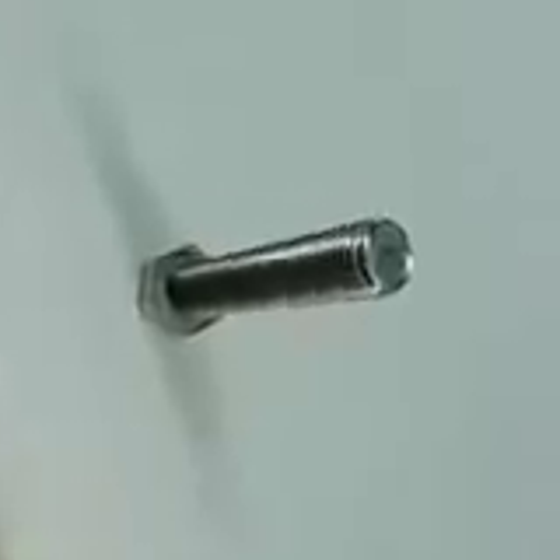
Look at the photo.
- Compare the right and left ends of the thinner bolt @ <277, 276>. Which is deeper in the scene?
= left
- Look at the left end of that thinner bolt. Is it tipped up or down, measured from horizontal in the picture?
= down
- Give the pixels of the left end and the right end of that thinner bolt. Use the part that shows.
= <140, 299> and <412, 252>
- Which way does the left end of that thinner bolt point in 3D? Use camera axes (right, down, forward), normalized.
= x=-0.58, y=0.09, z=0.81
